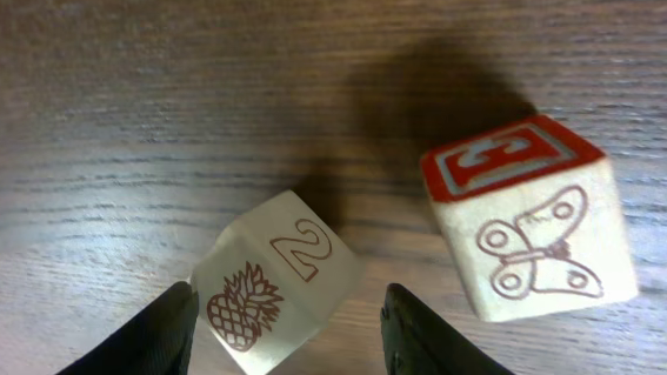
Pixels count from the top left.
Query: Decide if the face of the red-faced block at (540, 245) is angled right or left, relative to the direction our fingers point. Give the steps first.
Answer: Normal (right, down, forward): [-0.10, 0.42, -0.90]
Fingers: [-0.10, -0.47, 0.88]
Result: Left.
